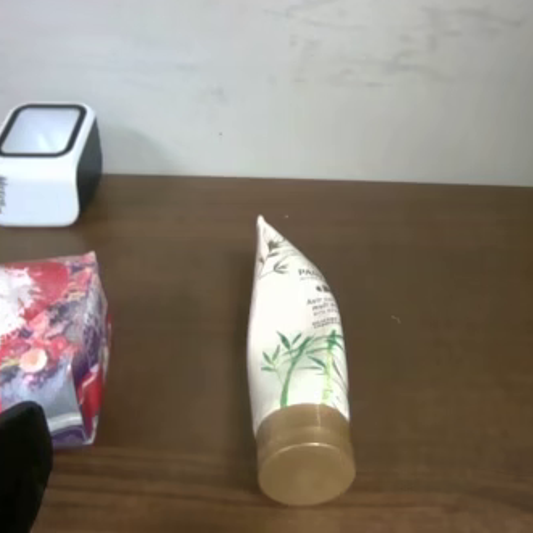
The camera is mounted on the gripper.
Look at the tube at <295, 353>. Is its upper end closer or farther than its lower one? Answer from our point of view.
farther
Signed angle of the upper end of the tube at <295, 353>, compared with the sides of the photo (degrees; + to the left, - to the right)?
6
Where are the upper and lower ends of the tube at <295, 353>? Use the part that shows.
<281, 216> and <310, 504>
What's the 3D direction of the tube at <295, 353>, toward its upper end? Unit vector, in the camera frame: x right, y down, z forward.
x=-0.03, y=-0.62, z=0.79
